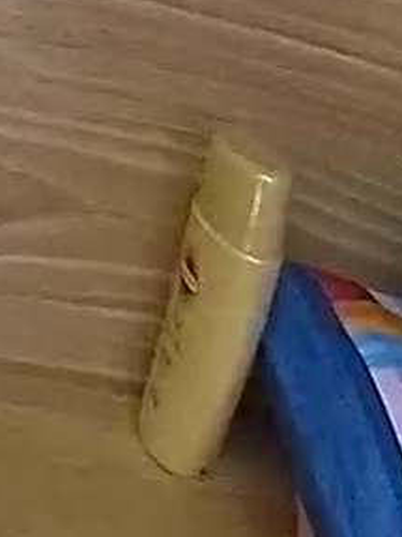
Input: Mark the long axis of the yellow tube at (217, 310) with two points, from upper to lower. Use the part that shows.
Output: (255, 143) and (169, 474)
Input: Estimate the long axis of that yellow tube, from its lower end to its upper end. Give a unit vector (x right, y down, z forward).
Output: (0.26, -0.88, -0.40)
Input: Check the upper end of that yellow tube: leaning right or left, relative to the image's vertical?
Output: right
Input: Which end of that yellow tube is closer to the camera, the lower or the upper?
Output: upper
